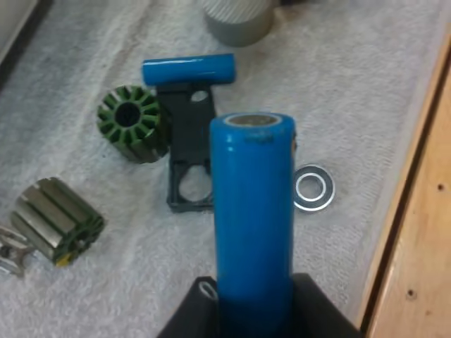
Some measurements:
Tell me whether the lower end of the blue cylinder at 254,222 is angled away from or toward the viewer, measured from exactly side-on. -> Away.
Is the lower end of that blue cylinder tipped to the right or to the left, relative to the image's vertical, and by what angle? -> Right by 1 degree.
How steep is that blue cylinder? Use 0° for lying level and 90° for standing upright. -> 34 degrees.
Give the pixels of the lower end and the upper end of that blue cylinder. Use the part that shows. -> 257,337 and 252,113
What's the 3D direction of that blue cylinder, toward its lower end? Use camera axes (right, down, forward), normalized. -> x=0.04, y=0.95, z=0.32
